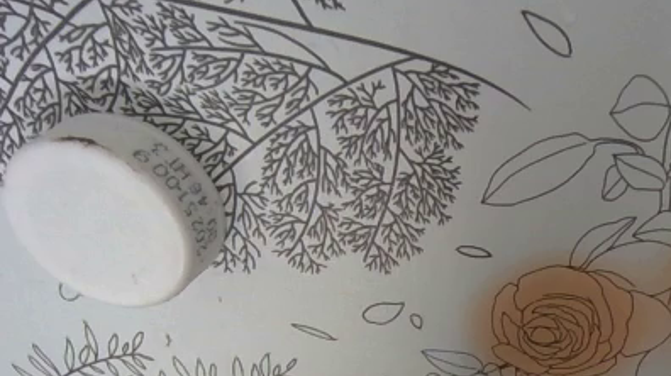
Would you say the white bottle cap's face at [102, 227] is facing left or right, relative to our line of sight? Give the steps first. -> Normal (right, down, forward): [-0.28, 0.37, -0.88]
Result: left
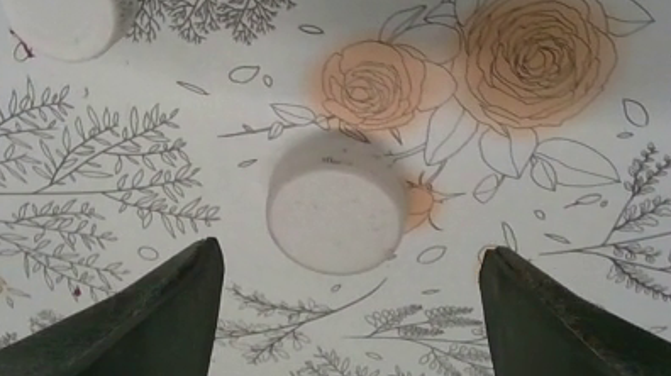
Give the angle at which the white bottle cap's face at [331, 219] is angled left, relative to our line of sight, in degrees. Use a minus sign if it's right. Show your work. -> Normal (right, down, forward): [-0.20, 0.50, -0.84]
Result: 14
